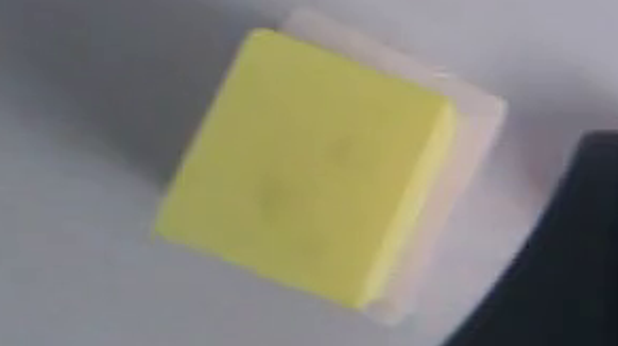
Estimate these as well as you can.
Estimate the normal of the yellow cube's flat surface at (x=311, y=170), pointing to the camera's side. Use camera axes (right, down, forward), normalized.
x=-0.31, y=-0.10, z=-0.95

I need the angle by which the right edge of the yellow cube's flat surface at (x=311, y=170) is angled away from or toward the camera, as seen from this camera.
18° toward

